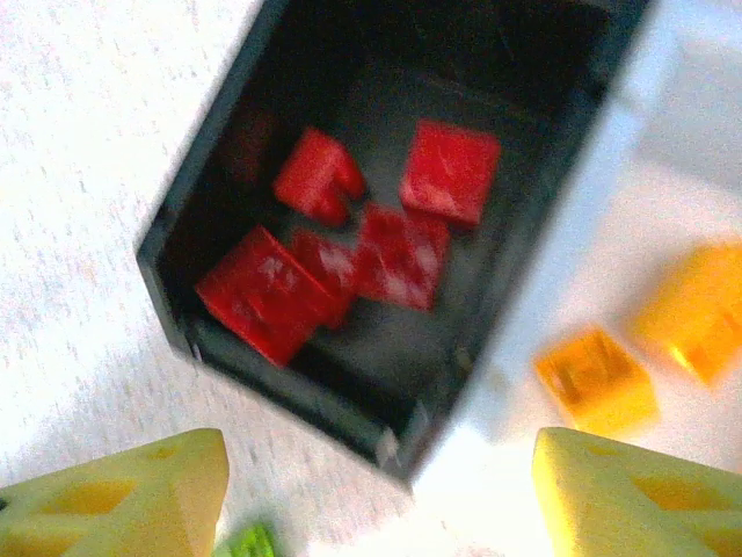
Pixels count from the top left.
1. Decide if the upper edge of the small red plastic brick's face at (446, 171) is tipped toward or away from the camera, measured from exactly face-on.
Away from the camera
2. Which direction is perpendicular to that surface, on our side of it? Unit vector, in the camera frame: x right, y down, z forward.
[-0.24, -0.13, -0.96]
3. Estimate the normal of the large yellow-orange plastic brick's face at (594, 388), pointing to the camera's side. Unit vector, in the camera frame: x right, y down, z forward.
[-0.45, -0.72, -0.53]
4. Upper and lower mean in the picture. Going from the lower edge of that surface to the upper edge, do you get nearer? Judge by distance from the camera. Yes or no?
No
